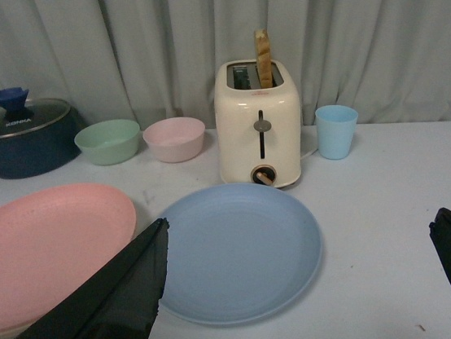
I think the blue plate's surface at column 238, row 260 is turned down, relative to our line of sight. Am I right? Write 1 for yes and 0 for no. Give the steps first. Normal (right, down, forward): [-0.08, -0.83, -0.56]
Result: 0
